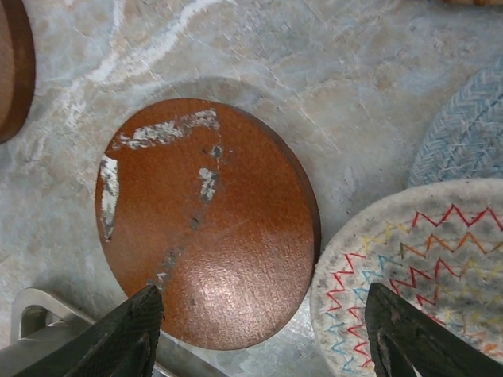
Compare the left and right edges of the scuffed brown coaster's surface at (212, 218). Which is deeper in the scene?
left
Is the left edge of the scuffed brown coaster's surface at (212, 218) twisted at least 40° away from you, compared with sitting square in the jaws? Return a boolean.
false
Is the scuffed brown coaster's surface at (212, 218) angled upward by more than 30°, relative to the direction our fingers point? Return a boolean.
false
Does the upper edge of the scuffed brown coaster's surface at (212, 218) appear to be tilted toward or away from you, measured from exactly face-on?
toward
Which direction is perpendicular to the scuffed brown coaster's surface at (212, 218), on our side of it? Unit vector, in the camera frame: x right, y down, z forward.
(-0.40, 0.19, -0.90)
